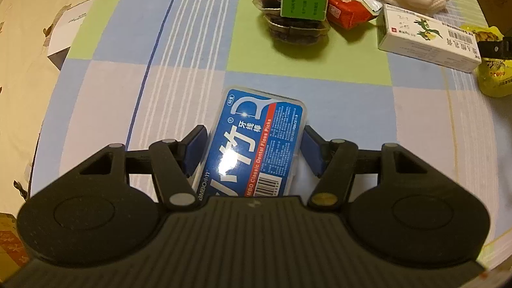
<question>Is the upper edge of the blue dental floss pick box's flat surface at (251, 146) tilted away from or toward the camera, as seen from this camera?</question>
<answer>Away.</answer>
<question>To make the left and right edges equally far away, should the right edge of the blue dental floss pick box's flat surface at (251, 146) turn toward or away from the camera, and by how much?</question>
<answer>Turn it away from the camera by 2°.</answer>
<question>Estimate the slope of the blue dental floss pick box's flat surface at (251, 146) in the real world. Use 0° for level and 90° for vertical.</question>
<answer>0°.</answer>
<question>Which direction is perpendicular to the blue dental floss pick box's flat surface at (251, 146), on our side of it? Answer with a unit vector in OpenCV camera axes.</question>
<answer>x=-0.02, y=-0.15, z=-0.99</answer>
